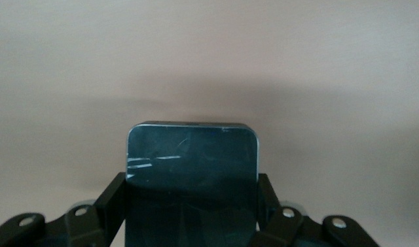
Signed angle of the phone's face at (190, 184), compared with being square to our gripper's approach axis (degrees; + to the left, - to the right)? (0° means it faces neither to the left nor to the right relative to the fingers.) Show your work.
Normal (right, down, forward): x=-0.01, y=0.10, z=-0.99
Fingers: x=0.00, y=-0.24, z=0.97
Result: 0
